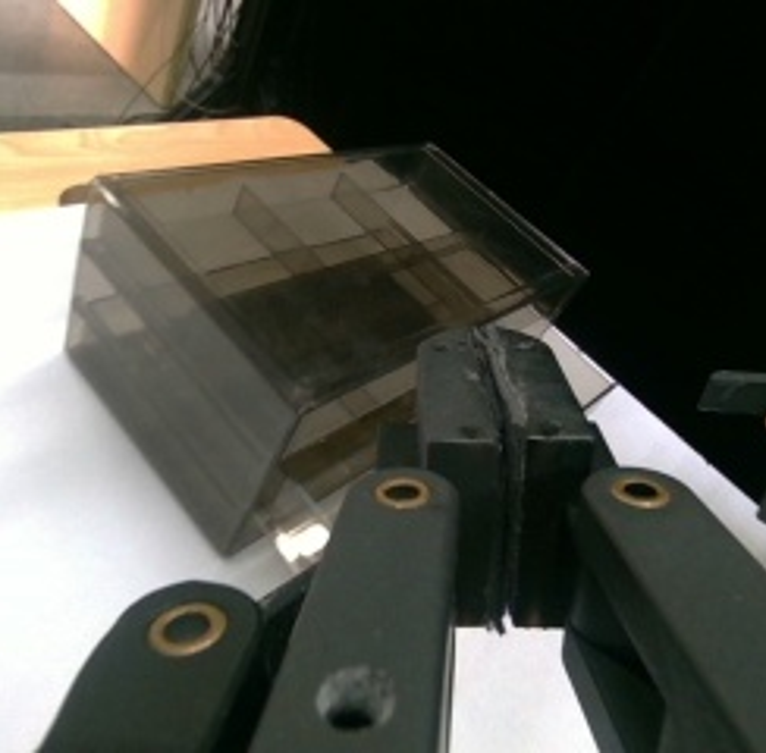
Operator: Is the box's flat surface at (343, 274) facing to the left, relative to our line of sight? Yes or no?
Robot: no
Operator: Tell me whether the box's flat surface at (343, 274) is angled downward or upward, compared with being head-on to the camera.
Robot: upward
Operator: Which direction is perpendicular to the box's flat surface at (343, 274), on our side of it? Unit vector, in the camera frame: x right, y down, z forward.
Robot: [0.39, -0.66, -0.64]
